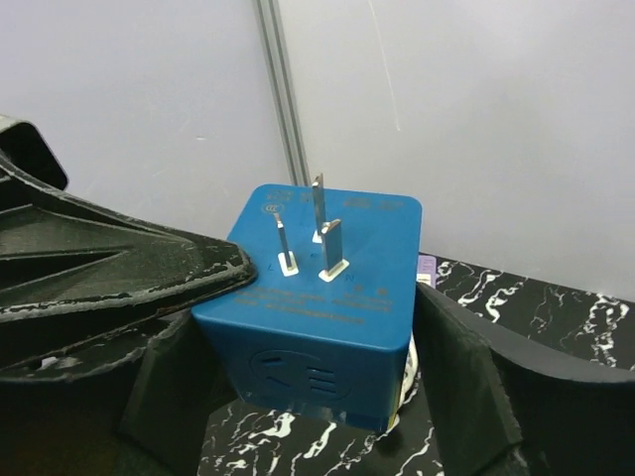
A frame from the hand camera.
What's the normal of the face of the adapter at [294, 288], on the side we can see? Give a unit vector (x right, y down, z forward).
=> x=-0.09, y=-0.70, z=-0.71
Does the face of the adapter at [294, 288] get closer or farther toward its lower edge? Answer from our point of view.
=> Closer.
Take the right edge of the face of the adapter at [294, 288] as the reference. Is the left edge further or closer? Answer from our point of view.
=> Further.
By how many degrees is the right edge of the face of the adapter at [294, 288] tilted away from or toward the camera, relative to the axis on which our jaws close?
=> Toward the camera by 4°.
